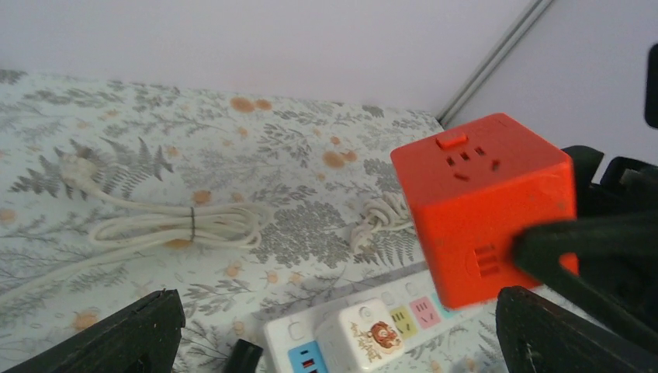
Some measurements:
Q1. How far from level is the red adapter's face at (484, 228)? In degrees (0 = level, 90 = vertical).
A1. 73 degrees

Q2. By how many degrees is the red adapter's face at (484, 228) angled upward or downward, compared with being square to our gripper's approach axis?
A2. Downward by 2 degrees

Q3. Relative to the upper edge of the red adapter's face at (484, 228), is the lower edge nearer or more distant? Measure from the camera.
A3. More distant

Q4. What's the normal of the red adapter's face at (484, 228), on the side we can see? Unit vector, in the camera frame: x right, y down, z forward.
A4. (-0.07, 0.45, -0.89)

